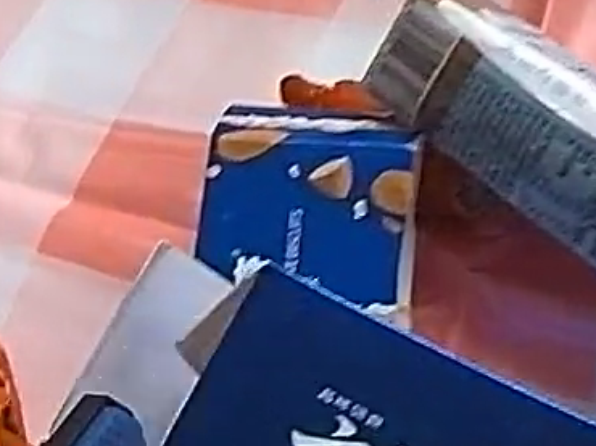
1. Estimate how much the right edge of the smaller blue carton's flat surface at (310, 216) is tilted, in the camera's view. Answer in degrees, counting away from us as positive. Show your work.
Normal (right, down, forward): [-0.17, -0.31, -0.94]
Result: -10
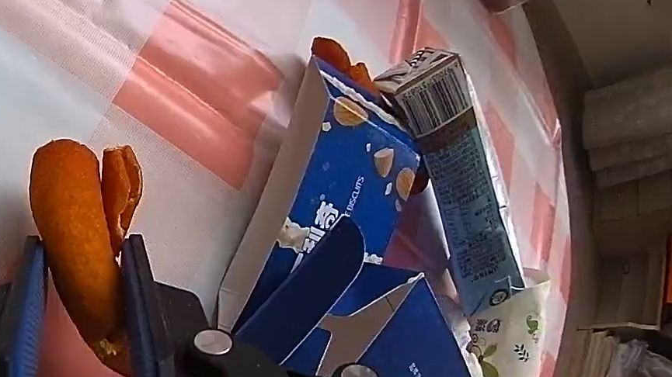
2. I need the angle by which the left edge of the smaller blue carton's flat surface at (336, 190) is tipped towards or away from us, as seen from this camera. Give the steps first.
Normal (right, down, forward): [0.65, 0.15, -0.75]
Result: towards us by 41°
